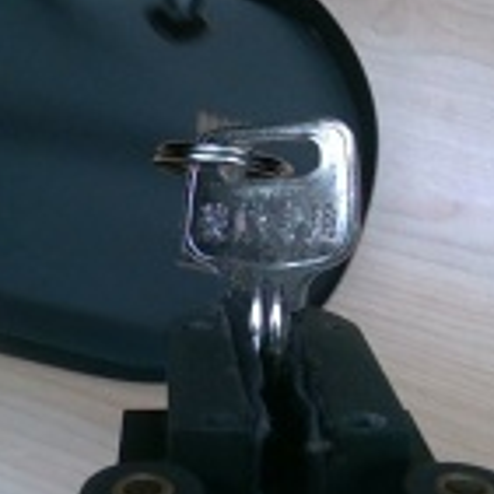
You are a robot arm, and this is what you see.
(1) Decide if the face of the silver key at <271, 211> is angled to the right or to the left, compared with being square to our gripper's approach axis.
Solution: to the left
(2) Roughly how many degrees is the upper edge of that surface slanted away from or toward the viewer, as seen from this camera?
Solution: away from the viewer by 3 degrees
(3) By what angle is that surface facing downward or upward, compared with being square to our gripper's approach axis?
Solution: upward by 12 degrees
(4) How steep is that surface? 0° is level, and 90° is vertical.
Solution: 3 degrees
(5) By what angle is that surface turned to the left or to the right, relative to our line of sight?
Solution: to the left by 3 degrees
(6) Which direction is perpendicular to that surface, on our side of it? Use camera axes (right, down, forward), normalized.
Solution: [-0.08, -0.01, -1.00]
